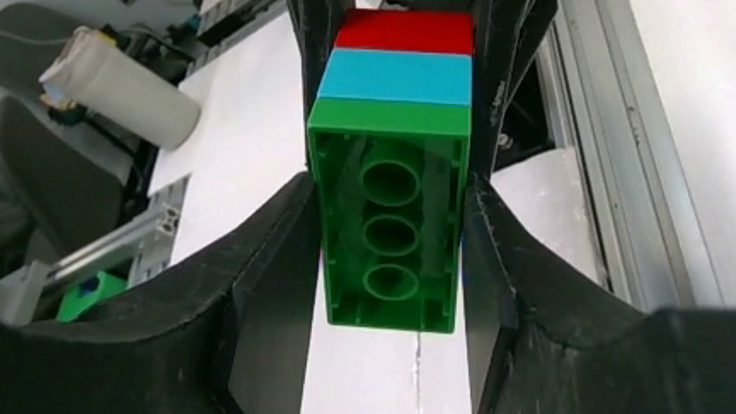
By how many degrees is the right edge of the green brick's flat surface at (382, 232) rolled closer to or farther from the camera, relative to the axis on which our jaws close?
4° closer

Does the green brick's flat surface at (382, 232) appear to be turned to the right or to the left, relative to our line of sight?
Left

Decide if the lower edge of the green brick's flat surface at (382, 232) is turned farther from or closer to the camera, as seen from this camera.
Farther

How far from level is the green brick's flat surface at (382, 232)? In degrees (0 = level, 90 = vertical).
76°

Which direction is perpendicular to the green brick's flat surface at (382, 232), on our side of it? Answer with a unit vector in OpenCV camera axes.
[-0.13, 0.69, -0.71]

